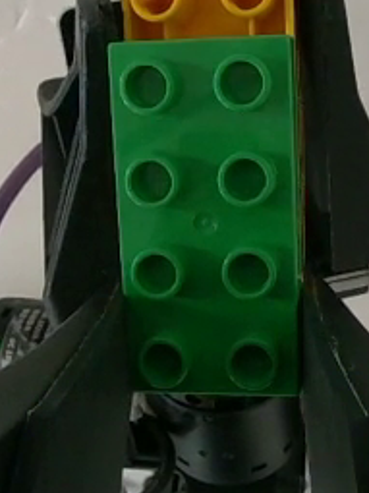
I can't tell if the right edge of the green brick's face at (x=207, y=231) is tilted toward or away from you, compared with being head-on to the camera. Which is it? toward
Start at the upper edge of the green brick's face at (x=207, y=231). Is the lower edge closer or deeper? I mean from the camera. deeper
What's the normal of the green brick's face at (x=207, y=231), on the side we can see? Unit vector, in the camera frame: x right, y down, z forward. [-0.18, 0.21, -0.96]
